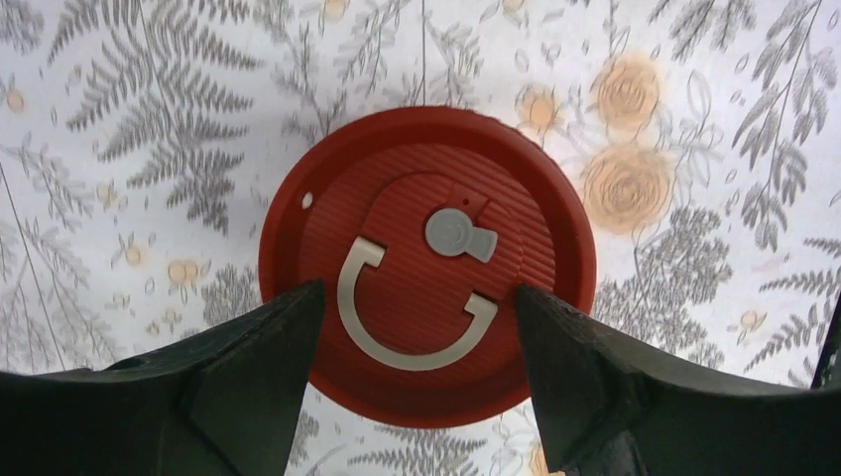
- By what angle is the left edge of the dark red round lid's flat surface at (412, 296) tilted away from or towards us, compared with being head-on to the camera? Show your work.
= Normal (right, down, forward): [-0.03, 0.13, -0.99]
Result: 3 degrees away from us
